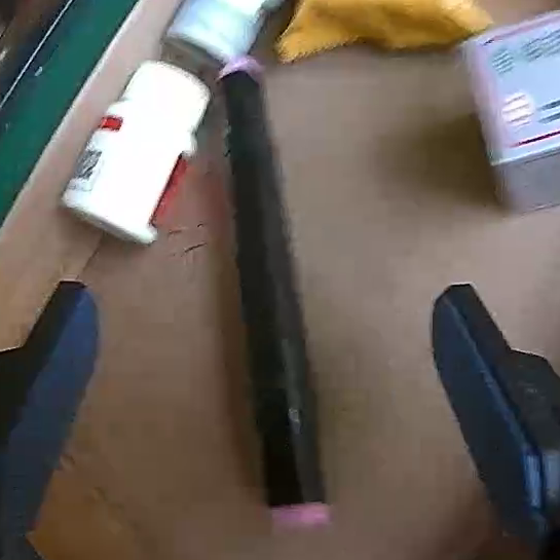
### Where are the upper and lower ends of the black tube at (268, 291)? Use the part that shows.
(238, 67) and (298, 512)

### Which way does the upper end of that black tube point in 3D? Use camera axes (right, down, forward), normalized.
(-0.13, -0.93, 0.35)

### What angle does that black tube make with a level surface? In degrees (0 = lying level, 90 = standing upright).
1°

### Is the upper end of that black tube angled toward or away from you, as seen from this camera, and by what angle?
Away by 22°

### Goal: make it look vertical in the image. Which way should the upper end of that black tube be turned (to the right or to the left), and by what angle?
Turn it right by 8°

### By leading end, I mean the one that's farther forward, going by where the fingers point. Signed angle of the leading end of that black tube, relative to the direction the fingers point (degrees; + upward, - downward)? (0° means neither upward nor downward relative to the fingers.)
41

